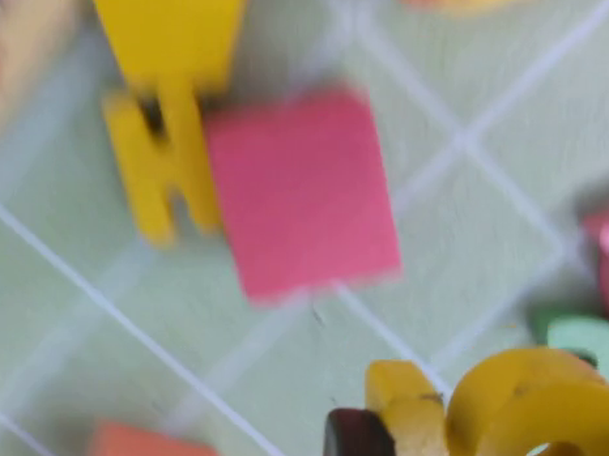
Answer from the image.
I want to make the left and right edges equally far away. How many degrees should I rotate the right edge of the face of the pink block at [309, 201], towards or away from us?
turn it 4° towards us
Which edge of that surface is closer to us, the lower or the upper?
upper
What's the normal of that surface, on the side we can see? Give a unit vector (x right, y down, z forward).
(0.06, 0.24, -0.97)
